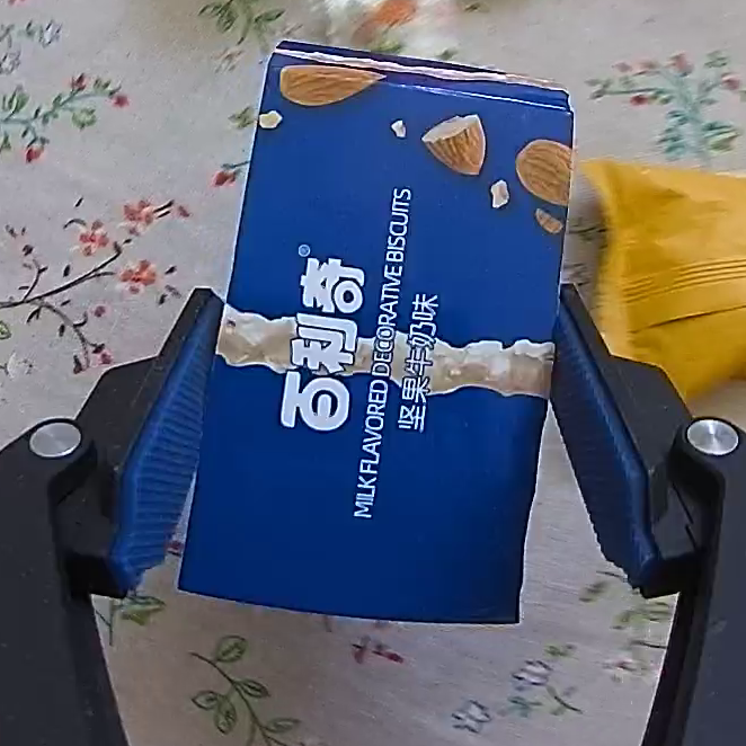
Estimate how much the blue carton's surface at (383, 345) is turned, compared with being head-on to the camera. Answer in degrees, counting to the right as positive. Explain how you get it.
Normal (right, down, forward): (0.04, 0.03, -1.00)
Result: 3

